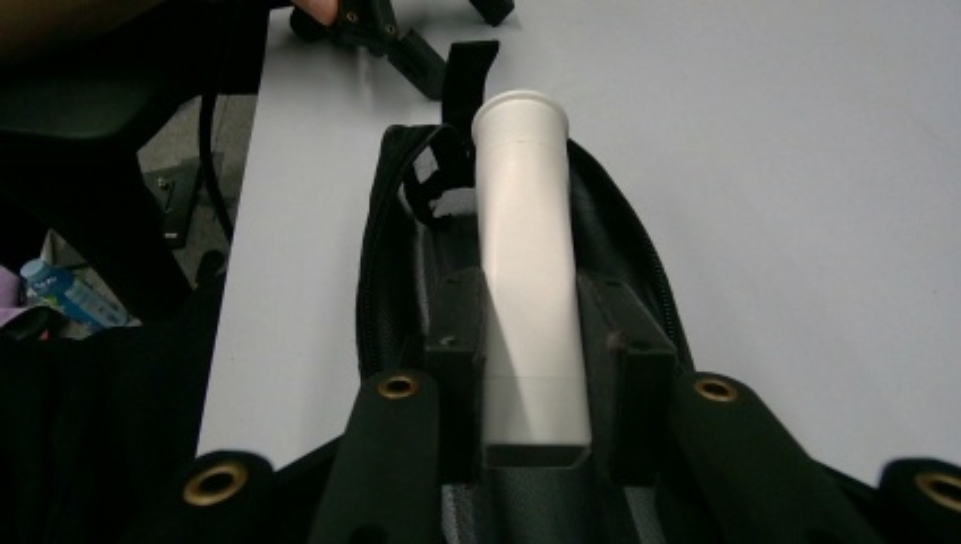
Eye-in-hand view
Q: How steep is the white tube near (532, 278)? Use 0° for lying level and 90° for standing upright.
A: 3 deg
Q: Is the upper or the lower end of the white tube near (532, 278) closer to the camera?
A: lower
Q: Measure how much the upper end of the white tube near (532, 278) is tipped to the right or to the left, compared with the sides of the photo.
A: left by 2 deg
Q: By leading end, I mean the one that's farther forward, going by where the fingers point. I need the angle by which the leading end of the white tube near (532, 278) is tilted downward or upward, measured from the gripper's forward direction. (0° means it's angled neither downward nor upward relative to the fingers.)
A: up by 40 deg
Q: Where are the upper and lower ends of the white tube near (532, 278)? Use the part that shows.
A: (524, 91) and (540, 467)
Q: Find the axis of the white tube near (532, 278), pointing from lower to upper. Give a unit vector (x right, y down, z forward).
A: [0.02, -0.84, 0.55]
